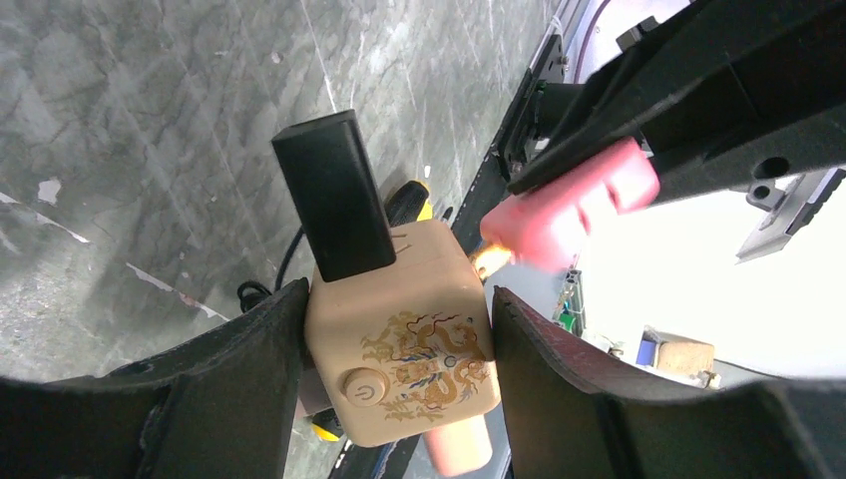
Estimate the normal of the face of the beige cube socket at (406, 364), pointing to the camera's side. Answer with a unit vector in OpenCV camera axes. [0.07, 0.38, -0.92]
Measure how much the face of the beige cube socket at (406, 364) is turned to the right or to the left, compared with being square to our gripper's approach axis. 5° to the right
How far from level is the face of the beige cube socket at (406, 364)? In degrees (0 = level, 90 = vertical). 53°
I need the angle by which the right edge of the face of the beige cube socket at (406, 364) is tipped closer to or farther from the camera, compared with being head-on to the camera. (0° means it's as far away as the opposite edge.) 3° farther from the camera
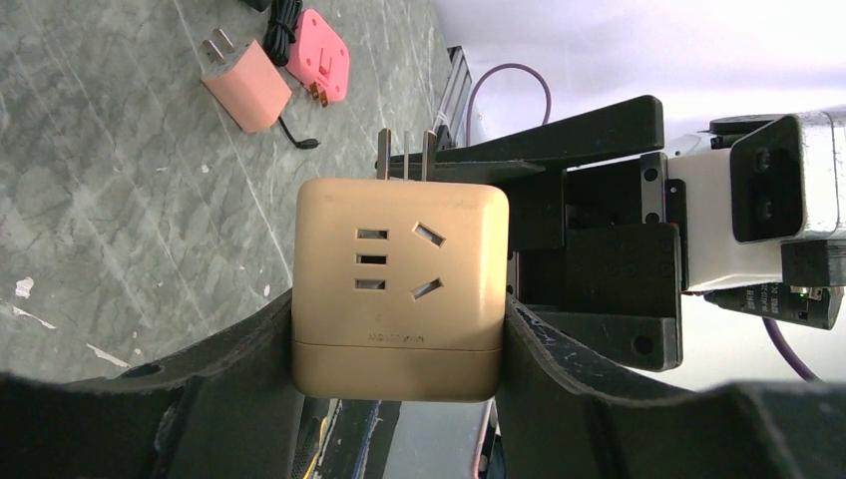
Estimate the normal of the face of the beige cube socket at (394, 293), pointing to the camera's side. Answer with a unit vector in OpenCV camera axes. [0.04, 0.05, -1.00]
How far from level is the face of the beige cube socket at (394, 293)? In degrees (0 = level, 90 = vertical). 64°
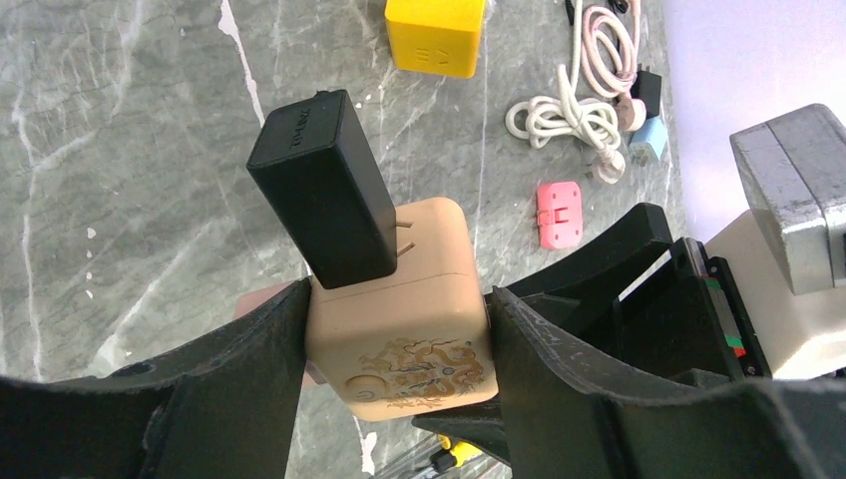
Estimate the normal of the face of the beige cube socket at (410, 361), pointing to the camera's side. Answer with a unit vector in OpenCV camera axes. [0.06, 0.59, -0.81]
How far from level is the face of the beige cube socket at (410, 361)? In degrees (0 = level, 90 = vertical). 47°
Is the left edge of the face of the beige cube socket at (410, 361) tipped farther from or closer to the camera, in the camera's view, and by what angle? 4° closer to the camera
